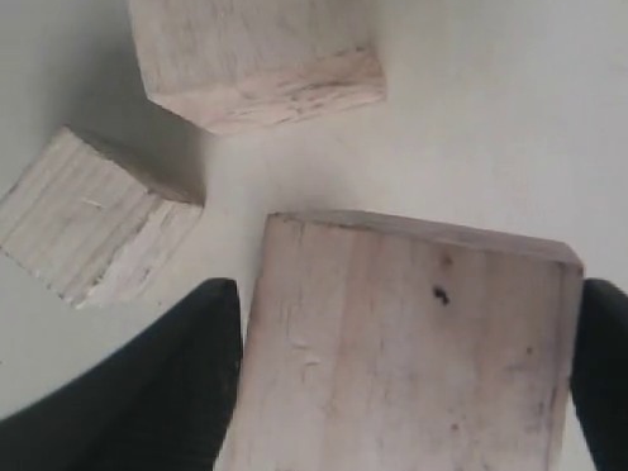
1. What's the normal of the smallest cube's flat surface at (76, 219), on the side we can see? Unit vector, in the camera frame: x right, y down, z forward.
[-0.17, -0.02, -0.98]
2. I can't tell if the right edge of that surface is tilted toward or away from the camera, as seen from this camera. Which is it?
Toward the camera
